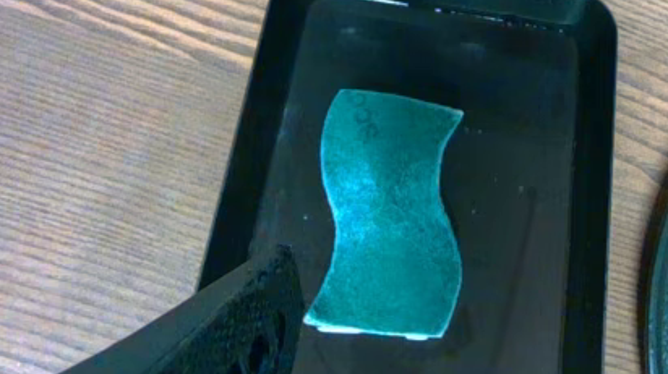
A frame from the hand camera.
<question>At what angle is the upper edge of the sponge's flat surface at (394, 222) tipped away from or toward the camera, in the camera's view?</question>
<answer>3 degrees away from the camera.</answer>
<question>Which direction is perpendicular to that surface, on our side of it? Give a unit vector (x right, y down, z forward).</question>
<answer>(-0.15, -0.11, -0.98)</answer>
